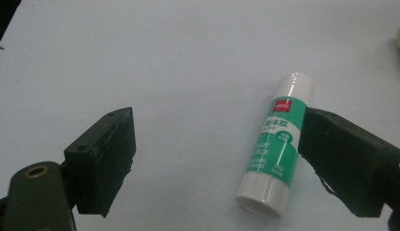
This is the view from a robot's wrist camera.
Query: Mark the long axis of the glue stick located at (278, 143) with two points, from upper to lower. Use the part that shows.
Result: (297, 73) and (258, 215)
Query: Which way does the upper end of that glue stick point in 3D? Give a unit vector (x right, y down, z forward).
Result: [0.41, -0.76, 0.51]
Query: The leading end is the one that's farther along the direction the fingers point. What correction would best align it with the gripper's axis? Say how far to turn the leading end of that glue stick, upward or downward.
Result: Turn it down by 38°
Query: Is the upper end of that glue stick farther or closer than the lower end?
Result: Farther
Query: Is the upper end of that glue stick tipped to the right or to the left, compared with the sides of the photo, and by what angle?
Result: Right by 15°
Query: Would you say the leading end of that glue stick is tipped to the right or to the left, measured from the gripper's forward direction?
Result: Right
